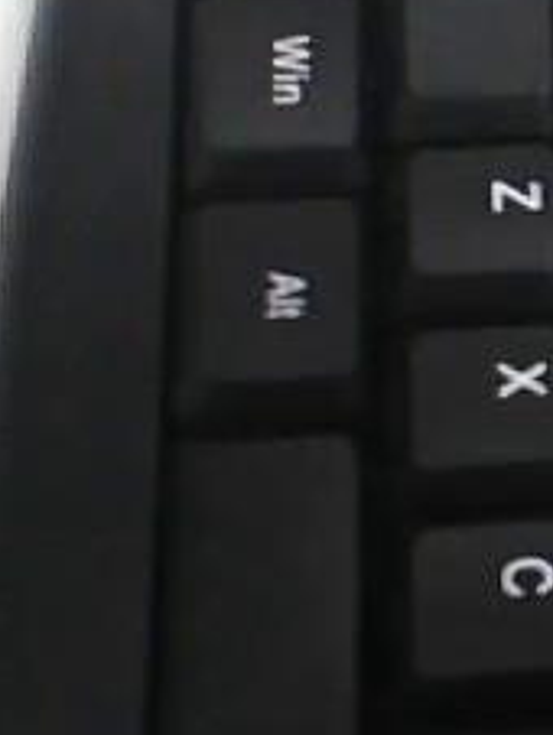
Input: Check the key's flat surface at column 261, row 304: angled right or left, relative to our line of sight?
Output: Left
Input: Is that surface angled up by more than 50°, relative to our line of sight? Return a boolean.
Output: False
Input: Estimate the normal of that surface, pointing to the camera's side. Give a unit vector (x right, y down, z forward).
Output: [-0.29, -0.38, -0.88]
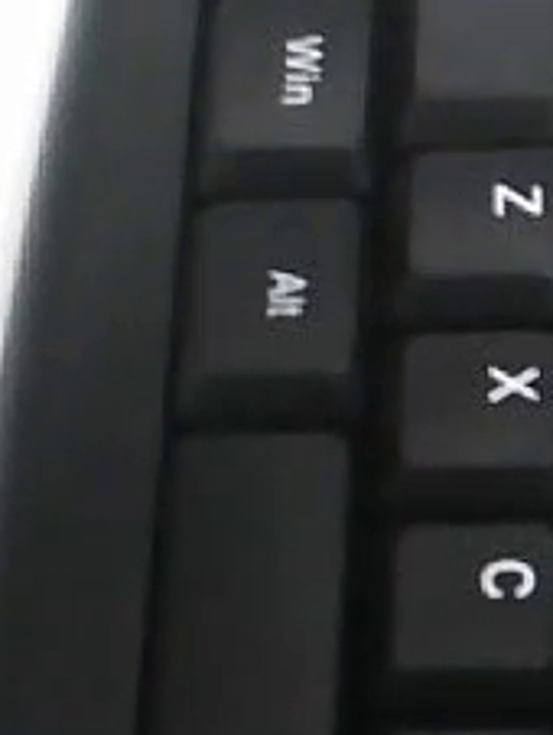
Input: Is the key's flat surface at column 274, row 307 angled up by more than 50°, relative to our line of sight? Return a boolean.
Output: False
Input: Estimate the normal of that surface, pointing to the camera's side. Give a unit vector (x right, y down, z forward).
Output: [-0.32, -0.46, -0.83]
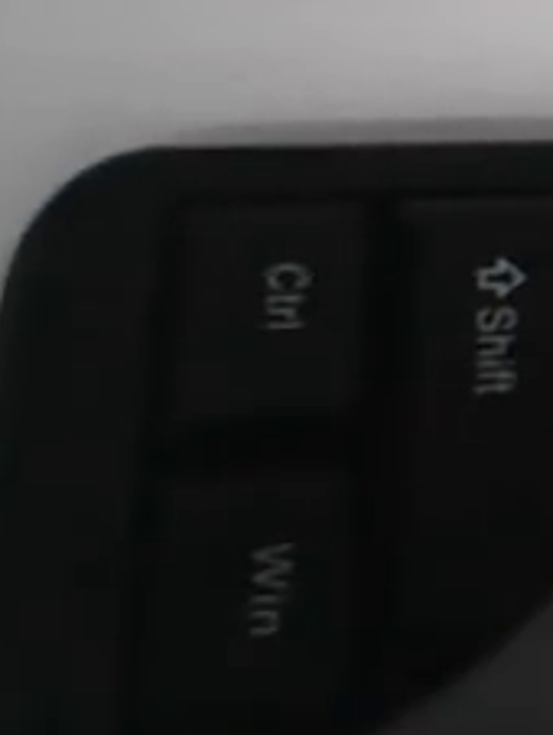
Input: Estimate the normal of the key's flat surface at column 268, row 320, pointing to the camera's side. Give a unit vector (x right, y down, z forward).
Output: [-0.24, -0.27, -0.93]
